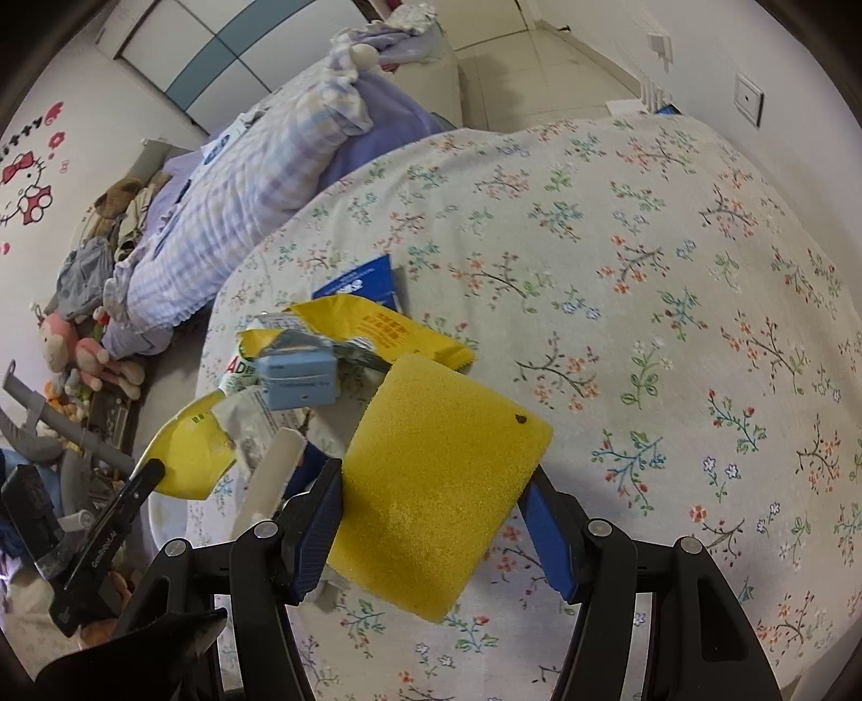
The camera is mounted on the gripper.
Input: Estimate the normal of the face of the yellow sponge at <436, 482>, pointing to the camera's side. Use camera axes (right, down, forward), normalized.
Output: [-0.18, -0.25, -0.95]
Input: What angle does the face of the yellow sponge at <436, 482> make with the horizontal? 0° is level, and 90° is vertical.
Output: 17°
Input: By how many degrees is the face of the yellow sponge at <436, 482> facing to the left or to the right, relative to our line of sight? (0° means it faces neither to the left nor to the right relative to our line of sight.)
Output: To the left by 10°
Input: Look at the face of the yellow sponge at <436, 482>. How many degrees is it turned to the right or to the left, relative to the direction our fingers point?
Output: To the left by 11°
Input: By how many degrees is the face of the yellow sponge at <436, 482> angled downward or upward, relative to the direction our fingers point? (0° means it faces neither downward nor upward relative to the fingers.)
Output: Upward by 24°
